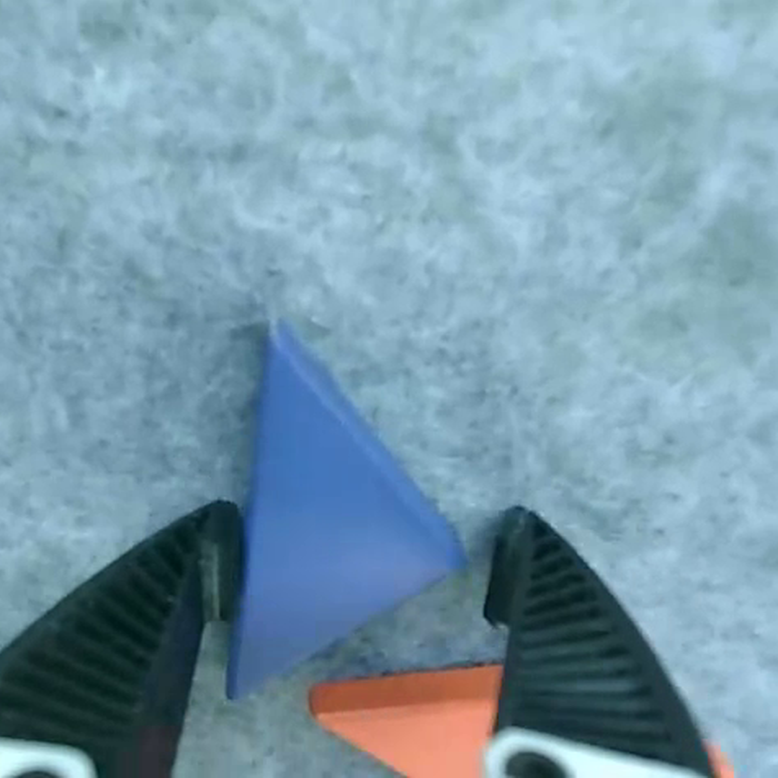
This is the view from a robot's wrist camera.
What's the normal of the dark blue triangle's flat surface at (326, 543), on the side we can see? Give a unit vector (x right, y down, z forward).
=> x=0.06, y=0.36, z=-0.93
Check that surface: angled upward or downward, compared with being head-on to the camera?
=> downward
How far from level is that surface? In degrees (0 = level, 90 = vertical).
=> 3°
